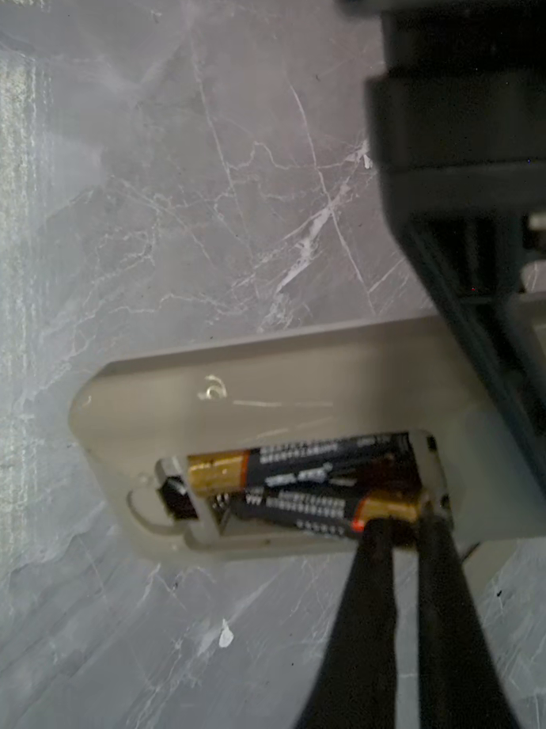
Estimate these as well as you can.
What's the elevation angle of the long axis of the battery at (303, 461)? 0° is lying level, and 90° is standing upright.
34°
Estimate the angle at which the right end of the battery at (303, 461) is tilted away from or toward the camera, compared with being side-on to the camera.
Toward by 24°
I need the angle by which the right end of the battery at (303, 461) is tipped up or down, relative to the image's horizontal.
Up by 9°
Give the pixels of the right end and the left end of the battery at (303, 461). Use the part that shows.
(410, 444) and (186, 480)
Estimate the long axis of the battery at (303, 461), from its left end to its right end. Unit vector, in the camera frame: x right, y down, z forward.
[0.89, -0.14, -0.43]
